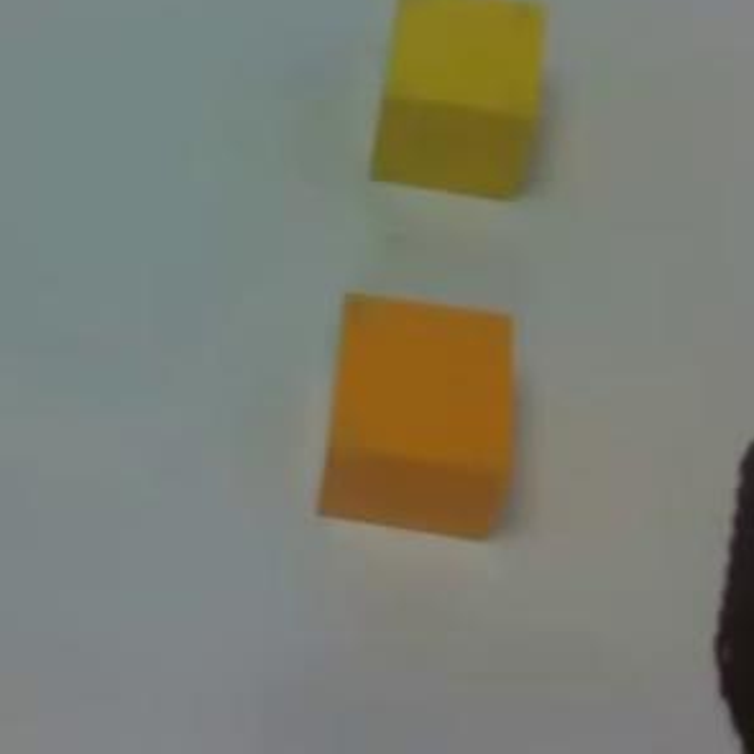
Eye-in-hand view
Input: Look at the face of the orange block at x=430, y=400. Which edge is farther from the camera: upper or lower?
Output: upper
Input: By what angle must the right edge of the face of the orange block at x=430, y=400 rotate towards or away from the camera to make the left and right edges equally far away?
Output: turn it towards the camera by 8 degrees
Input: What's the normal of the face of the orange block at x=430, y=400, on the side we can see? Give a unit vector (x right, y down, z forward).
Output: (0.09, -0.43, -0.90)
